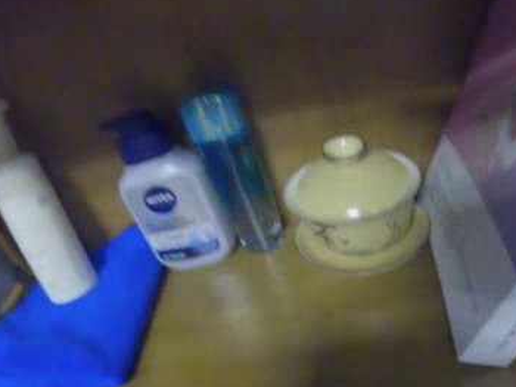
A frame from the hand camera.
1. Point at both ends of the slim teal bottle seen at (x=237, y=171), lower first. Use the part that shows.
(x=270, y=250) and (x=204, y=92)
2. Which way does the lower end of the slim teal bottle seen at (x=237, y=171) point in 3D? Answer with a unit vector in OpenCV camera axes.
(0.27, 0.79, 0.54)
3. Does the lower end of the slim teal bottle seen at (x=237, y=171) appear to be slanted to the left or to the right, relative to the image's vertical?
right
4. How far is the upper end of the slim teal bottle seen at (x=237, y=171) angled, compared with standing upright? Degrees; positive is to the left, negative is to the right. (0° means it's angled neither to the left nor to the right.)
0
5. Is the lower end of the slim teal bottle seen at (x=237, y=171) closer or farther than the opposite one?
farther
